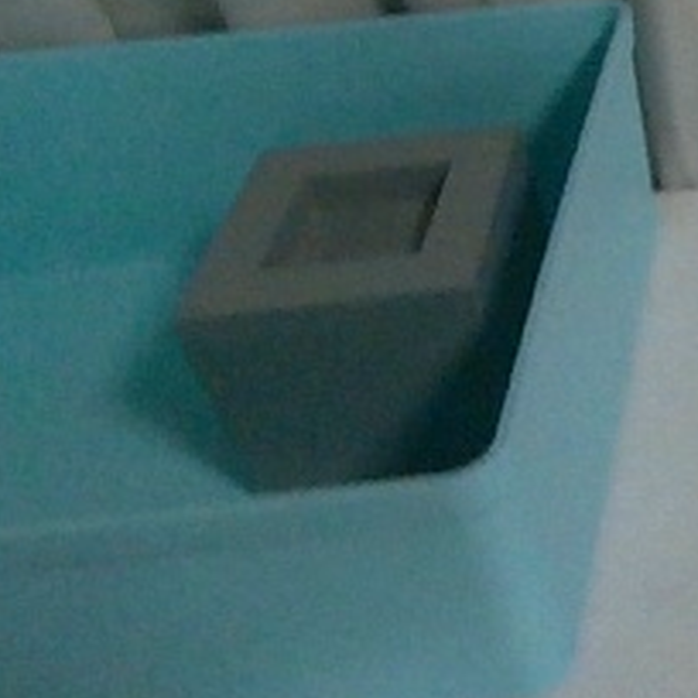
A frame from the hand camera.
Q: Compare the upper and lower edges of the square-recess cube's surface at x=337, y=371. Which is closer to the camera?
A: Upper.
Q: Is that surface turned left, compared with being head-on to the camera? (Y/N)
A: Y
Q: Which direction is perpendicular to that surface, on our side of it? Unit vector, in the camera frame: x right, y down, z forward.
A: x=-0.24, y=0.68, z=-0.69
